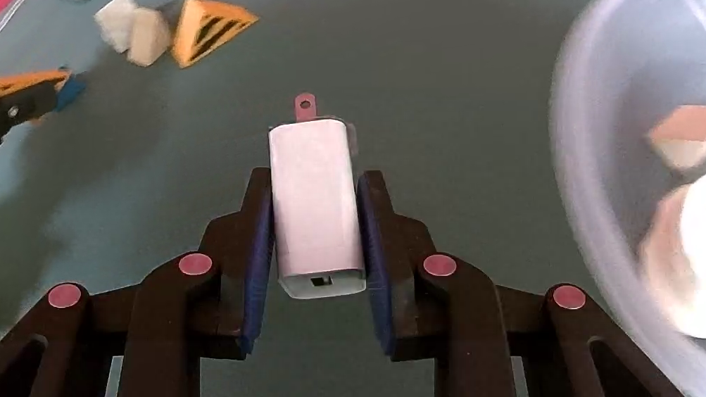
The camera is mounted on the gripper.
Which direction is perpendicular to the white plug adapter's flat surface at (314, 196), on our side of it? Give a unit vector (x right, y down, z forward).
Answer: x=-0.18, y=-0.31, z=-0.94
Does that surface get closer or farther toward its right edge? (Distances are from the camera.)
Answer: closer
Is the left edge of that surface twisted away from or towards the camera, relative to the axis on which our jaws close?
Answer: away from the camera
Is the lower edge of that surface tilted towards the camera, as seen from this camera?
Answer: yes
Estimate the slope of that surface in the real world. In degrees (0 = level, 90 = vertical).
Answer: 10°
